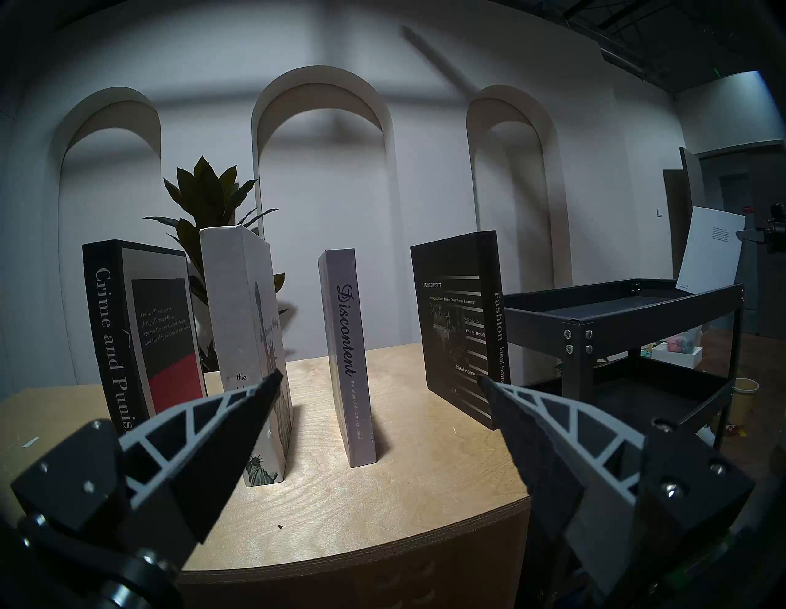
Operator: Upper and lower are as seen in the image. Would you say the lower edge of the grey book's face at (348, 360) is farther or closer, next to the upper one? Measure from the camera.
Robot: farther
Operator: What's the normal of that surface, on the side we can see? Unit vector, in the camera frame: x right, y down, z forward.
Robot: (0.24, 0.10, -0.97)
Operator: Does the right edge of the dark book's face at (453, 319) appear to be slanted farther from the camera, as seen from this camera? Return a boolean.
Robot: false
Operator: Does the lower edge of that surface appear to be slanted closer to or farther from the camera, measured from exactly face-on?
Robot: farther from the camera
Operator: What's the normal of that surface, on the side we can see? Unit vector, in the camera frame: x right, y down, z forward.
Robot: (-0.91, 0.17, -0.37)
